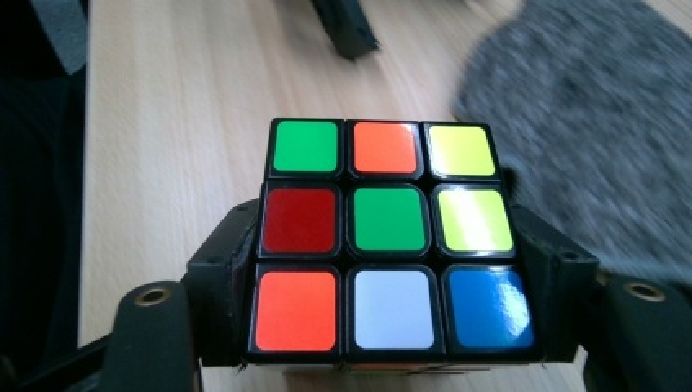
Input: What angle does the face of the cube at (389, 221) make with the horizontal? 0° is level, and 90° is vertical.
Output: 2 degrees.
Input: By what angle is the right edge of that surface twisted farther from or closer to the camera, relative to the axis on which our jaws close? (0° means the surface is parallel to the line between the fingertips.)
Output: Farther by 1 degree.
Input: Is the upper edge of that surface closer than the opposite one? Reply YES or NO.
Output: NO
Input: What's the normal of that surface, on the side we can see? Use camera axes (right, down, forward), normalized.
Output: [0.02, -0.51, -0.86]
